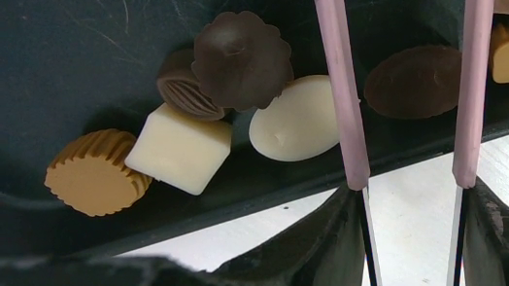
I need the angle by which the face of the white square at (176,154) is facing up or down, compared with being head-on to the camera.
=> down by 36°
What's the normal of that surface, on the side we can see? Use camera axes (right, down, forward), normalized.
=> [-0.15, 0.55, -0.82]
